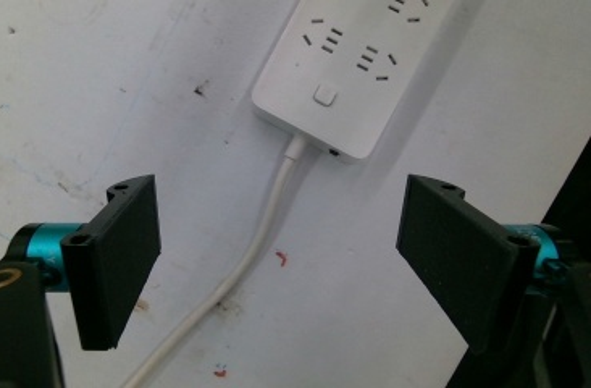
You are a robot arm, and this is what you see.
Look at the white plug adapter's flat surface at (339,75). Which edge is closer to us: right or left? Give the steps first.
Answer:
Normal (right, down, forward): (0.07, -0.01, -1.00)
Result: Left
